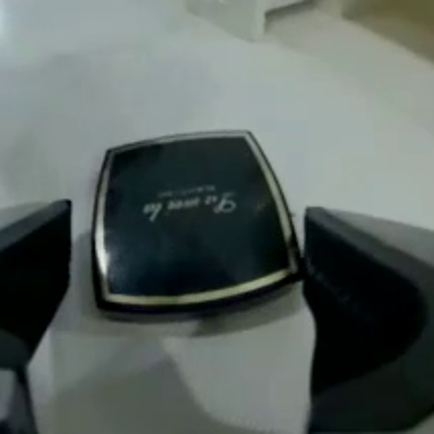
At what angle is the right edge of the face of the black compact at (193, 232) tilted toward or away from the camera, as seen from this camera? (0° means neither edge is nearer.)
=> toward the camera by 3°
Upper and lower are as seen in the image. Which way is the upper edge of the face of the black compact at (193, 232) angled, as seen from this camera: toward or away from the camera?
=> away from the camera
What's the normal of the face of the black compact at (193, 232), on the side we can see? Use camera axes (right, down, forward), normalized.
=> x=0.00, y=-0.40, z=-0.92
